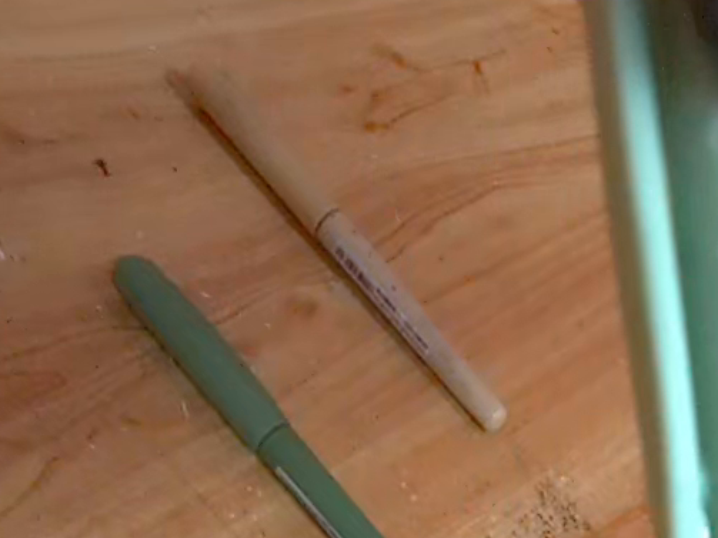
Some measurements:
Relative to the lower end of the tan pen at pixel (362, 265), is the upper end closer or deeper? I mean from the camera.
deeper
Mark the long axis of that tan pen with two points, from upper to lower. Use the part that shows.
(197, 70) and (499, 426)
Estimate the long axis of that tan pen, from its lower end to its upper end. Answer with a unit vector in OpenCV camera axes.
(-0.64, -0.66, 0.39)
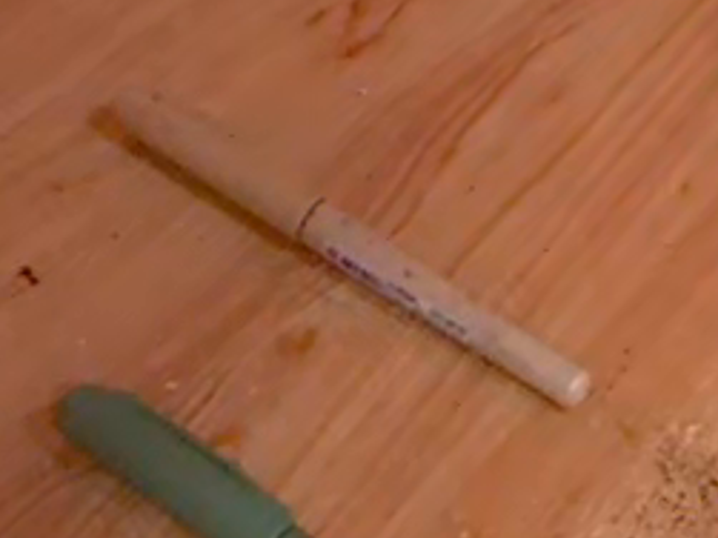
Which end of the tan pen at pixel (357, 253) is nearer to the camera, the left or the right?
the right end
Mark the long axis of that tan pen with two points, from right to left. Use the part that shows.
(586, 396) and (113, 101)
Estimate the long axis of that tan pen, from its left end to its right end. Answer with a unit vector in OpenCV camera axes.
(0.79, 0.48, -0.38)
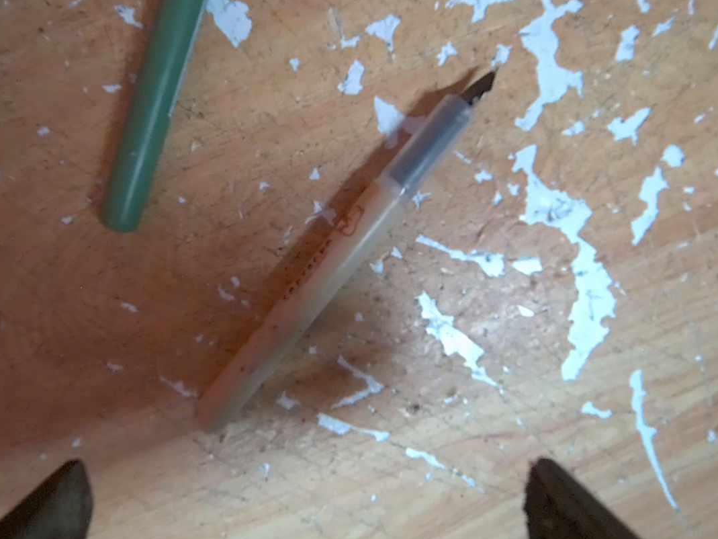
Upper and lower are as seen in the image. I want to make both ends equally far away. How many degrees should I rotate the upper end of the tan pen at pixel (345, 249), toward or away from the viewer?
0 degrees
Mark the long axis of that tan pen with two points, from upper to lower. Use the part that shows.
(491, 69) and (202, 425)
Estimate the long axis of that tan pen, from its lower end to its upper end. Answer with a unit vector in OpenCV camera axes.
(0.66, -0.76, -0.01)
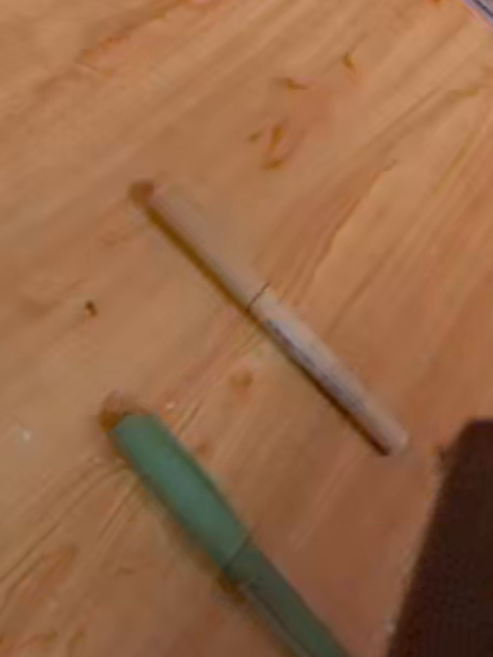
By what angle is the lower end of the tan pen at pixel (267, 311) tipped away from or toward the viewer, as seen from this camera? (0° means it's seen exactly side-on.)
2 degrees toward the viewer
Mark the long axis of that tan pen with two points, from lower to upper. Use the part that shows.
(402, 448) and (138, 179)
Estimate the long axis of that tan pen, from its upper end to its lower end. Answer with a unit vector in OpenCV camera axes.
(0.74, 0.67, -0.04)
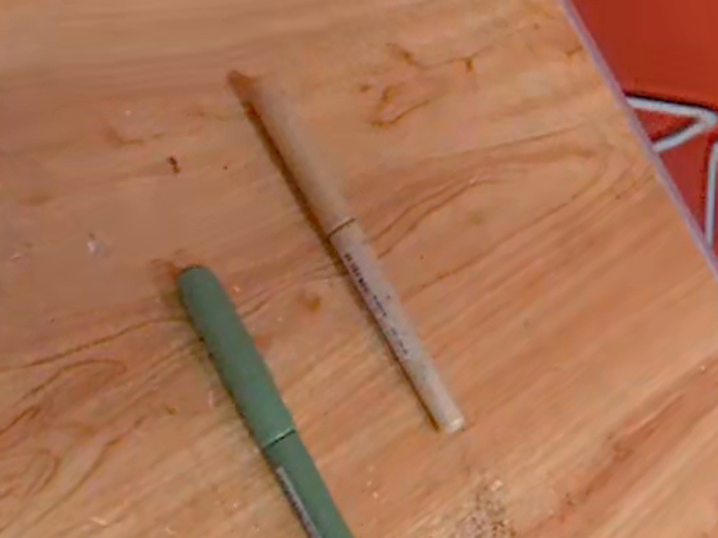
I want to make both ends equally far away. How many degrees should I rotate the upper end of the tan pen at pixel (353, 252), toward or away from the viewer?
turn it 6 degrees toward the viewer
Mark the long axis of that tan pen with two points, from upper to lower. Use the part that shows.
(245, 64) and (455, 430)
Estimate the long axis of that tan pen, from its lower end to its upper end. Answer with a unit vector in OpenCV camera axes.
(-0.52, -0.85, 0.09)
